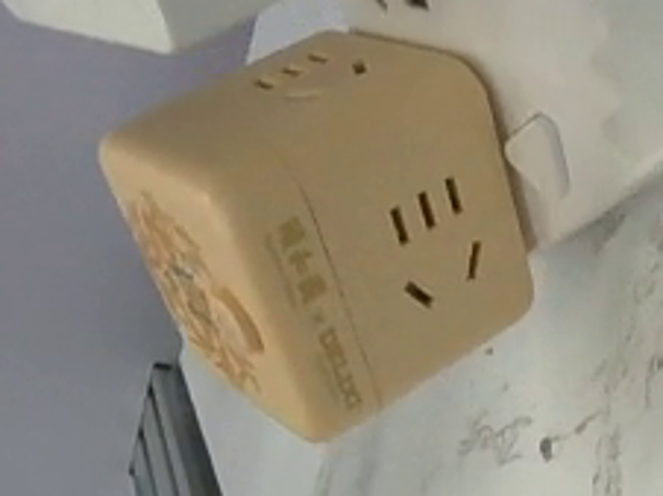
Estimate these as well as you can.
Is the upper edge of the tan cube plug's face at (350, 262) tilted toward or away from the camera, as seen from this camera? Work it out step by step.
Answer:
Normal (right, down, forward): (0.49, 0.22, -0.84)
Result: Toward
